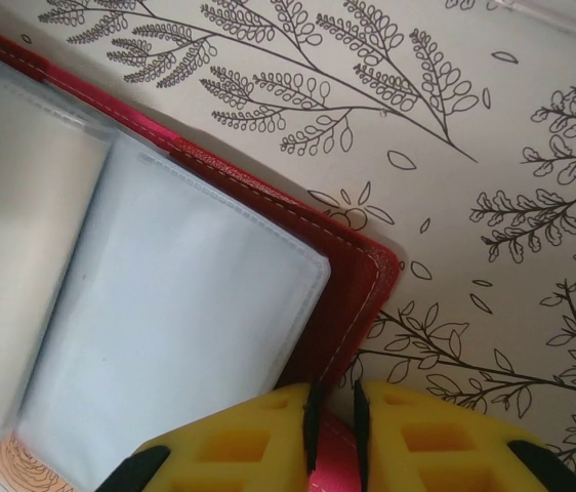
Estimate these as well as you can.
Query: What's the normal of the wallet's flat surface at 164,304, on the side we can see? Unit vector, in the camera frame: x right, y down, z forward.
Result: x=-0.38, y=0.10, z=-0.92
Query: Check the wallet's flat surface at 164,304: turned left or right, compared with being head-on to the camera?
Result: left
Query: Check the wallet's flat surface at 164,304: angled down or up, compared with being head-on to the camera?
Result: down
